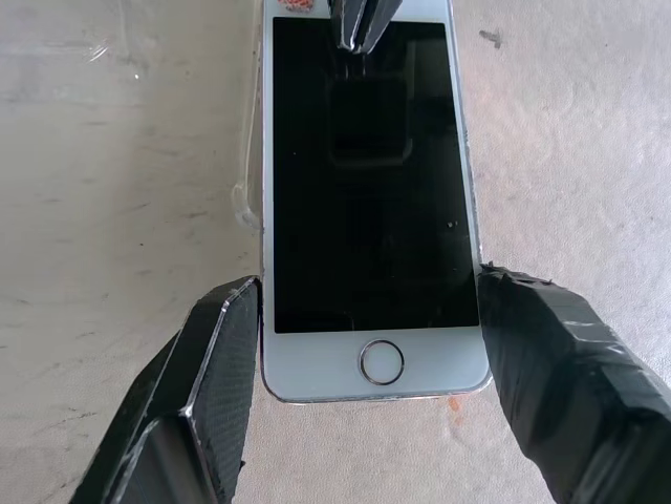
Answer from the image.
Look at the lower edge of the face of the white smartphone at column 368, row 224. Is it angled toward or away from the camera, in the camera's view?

Toward the camera.

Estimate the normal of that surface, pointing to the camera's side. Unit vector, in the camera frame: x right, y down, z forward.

[0.05, -0.21, -0.98]

